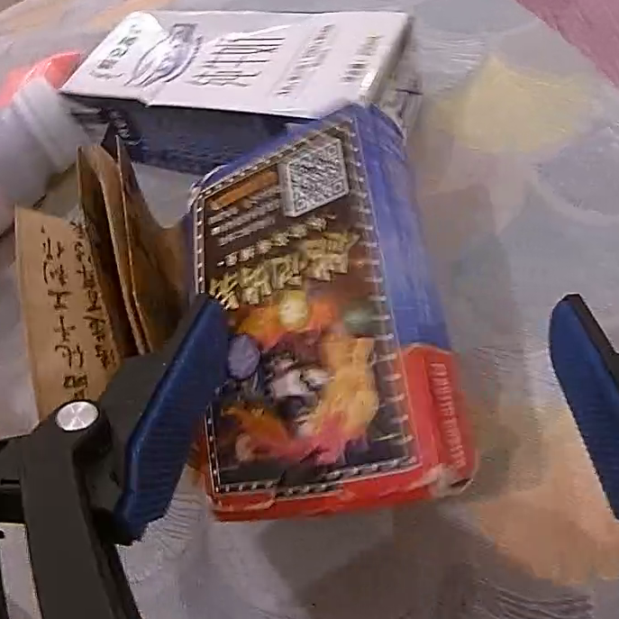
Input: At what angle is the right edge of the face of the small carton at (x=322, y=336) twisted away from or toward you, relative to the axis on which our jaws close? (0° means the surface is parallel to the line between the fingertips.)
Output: Toward by 21 degrees
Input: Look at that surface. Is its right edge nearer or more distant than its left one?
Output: Nearer
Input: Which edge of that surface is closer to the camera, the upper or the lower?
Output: Lower
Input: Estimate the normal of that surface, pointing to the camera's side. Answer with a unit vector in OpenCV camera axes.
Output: (-0.48, -0.30, -0.82)
